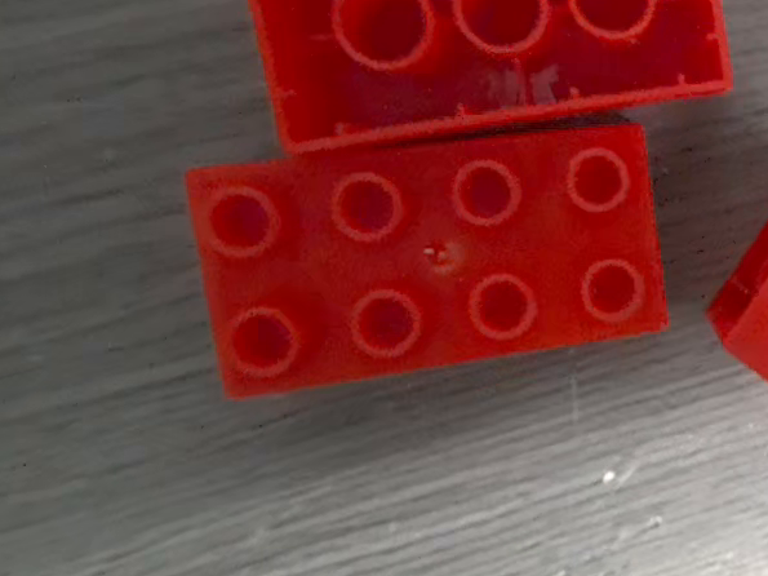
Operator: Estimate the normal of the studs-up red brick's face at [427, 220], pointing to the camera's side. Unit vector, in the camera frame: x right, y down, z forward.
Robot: x=-0.22, y=0.18, z=-0.96
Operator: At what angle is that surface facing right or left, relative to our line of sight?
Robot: 10° left.
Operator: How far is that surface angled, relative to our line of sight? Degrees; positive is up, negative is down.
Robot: -7
